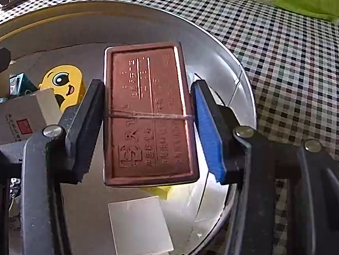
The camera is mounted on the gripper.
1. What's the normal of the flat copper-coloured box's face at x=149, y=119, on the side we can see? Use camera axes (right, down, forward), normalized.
(0.00, -0.23, -0.97)
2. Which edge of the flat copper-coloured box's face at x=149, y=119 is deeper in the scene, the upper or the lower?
Upper
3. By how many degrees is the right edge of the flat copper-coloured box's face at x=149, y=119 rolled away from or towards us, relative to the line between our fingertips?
5 degrees towards
